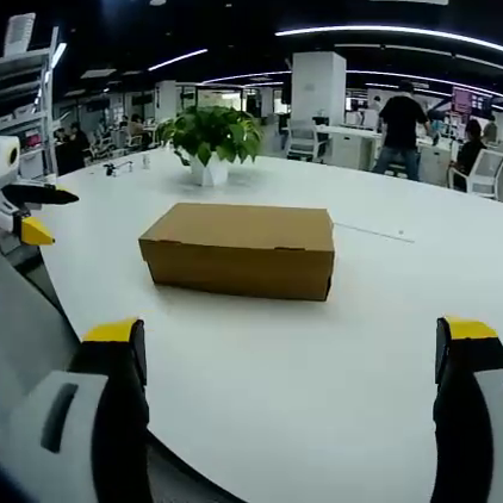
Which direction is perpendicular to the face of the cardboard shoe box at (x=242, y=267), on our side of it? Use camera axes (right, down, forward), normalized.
(-0.19, 0.55, -0.81)

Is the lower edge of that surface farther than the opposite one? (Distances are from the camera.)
Yes.

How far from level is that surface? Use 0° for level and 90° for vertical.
89°.

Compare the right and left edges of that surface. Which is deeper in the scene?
Left.

